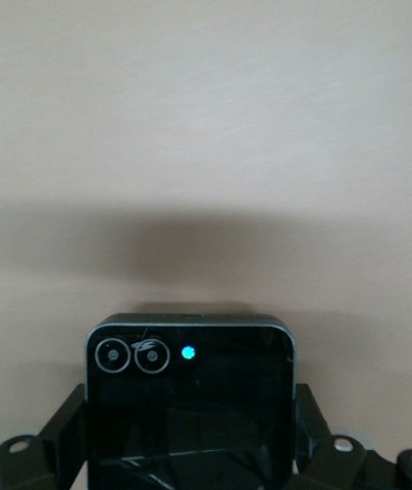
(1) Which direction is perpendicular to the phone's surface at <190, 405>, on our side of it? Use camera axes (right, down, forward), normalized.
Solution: x=-0.04, y=-0.02, z=-1.00
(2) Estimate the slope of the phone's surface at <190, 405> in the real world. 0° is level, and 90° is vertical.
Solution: 11 degrees.
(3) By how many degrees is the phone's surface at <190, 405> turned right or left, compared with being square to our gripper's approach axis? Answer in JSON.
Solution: {"direction": "none", "degrees": 0}
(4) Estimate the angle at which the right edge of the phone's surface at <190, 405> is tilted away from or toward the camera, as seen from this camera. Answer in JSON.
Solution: {"direction": "toward", "degrees": 4}
